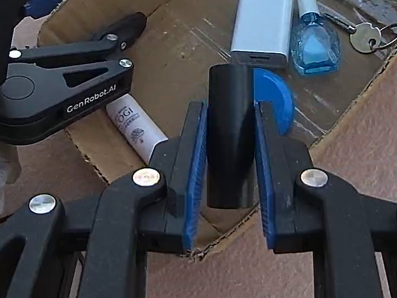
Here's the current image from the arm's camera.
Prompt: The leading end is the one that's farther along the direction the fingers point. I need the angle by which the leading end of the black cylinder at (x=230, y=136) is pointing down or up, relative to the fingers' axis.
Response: Up by 58°.

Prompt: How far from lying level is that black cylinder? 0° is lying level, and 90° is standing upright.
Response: 13°.

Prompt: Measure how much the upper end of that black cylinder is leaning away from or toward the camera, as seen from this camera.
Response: Toward by 1°.

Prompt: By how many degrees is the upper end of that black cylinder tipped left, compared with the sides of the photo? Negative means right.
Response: -2

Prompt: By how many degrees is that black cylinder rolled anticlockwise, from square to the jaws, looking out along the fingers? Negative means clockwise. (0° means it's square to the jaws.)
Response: -2

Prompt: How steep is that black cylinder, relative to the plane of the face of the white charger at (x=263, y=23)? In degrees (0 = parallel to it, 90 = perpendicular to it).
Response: 13°.

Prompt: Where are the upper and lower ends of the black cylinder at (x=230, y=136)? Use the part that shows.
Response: (x=232, y=64) and (x=227, y=208)

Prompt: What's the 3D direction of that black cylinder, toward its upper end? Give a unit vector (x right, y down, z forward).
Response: x=0.05, y=-1.00, z=-0.06

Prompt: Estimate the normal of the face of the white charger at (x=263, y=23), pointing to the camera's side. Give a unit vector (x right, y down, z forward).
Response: x=-0.25, y=-0.17, z=-0.95

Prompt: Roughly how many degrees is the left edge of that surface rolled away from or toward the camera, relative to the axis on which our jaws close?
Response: Away by 10°.

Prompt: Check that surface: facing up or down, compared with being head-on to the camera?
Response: Up.

